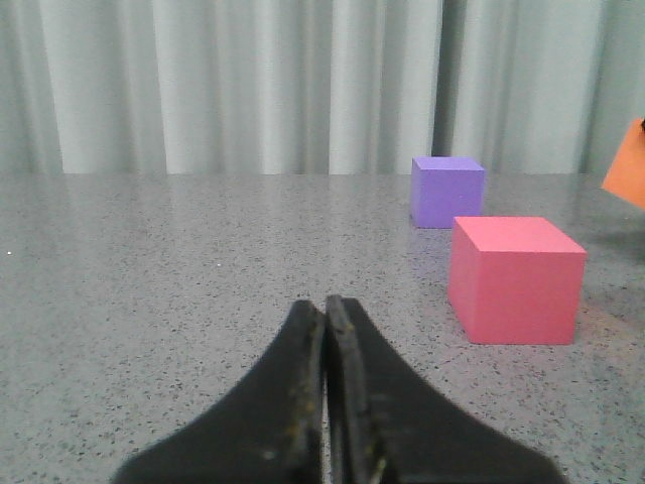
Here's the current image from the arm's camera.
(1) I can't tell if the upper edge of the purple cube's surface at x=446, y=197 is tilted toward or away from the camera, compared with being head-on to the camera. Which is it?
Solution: toward the camera
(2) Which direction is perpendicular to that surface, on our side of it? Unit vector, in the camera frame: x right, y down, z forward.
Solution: x=-0.03, y=0.38, z=-0.93
